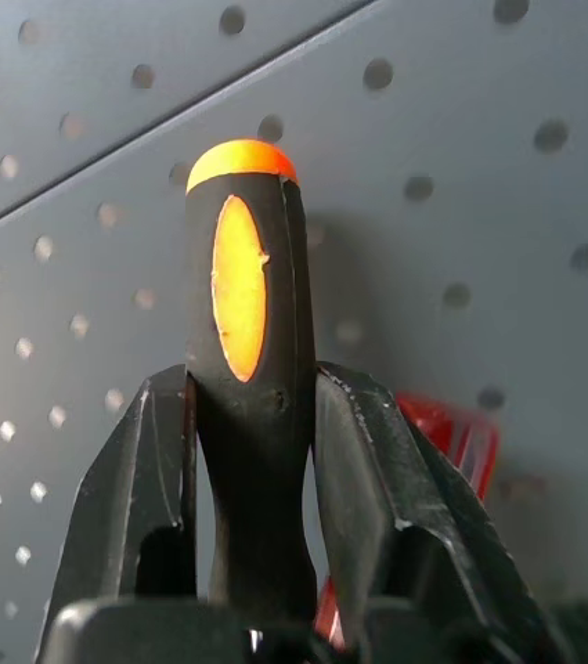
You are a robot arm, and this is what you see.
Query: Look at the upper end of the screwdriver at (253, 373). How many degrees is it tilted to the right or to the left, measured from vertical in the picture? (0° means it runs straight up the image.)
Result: 3 deg left
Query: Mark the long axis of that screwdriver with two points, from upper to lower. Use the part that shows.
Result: (242, 139) and (264, 622)
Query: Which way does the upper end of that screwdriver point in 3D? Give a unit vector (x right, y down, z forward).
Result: (-0.04, -1.00, -0.04)
